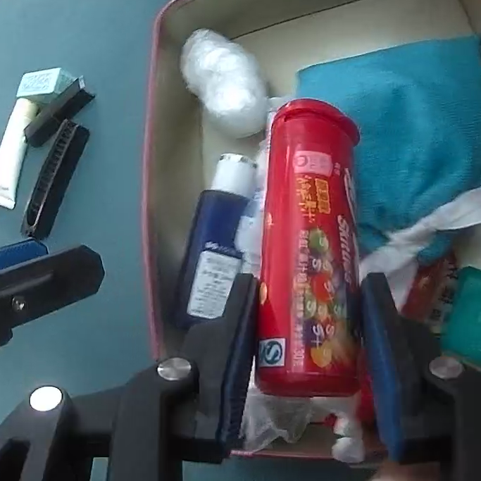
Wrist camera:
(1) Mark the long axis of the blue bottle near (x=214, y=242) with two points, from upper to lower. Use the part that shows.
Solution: (x=238, y=155) and (x=191, y=330)
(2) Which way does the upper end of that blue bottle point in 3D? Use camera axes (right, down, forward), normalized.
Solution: x=0.26, y=-0.96, z=0.11
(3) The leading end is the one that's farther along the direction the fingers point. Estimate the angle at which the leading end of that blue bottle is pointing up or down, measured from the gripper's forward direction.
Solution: Up by 58°.
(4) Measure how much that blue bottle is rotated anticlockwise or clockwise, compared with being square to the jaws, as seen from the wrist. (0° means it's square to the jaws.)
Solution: Clockwise by 15°.
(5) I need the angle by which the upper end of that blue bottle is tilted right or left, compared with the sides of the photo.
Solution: Right by 15°.
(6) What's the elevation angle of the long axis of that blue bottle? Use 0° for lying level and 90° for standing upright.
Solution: 4°.
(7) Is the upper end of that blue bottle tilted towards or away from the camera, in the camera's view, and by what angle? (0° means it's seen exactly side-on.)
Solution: Away from the camera by 6°.
